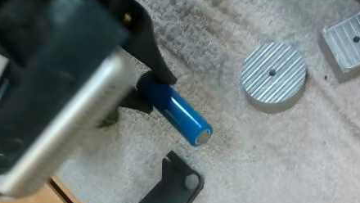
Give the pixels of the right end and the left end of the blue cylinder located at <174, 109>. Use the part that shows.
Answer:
<208, 139> and <140, 78>
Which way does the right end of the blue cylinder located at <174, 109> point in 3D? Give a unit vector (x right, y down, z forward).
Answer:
x=0.67, y=0.59, z=-0.46
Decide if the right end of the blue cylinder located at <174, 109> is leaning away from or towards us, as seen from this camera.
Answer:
Towards us.
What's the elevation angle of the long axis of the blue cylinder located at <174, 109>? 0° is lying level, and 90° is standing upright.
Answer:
7 degrees.
